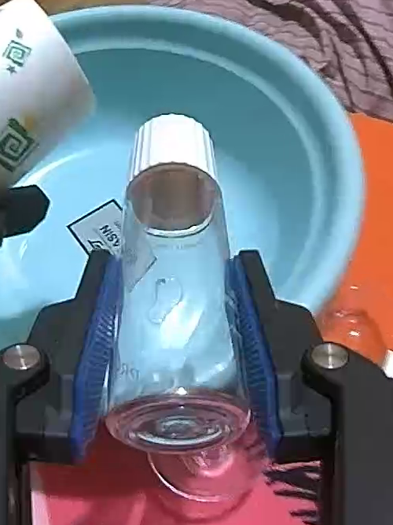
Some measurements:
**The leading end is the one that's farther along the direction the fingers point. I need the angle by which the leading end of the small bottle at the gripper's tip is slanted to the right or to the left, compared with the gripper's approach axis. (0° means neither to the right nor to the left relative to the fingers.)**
0 degrees

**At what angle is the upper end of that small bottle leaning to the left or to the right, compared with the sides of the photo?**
to the left by 1 degree

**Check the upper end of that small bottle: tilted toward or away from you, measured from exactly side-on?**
away from me

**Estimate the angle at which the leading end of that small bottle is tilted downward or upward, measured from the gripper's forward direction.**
upward by 23 degrees

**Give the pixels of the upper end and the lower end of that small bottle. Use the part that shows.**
x=174, y=115 and x=177, y=454

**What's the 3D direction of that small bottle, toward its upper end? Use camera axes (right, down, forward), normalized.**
x=-0.04, y=-0.80, z=0.60

